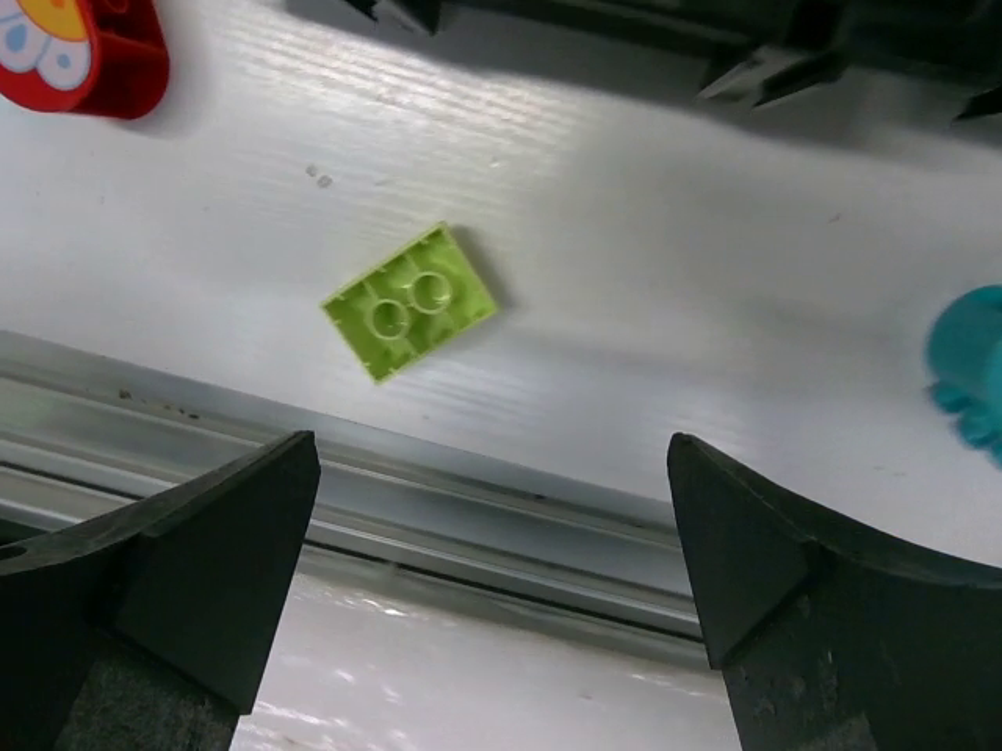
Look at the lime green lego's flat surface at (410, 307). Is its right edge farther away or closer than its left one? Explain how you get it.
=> Normal (right, down, forward): [-0.08, 0.26, -0.96]
Result: Closer
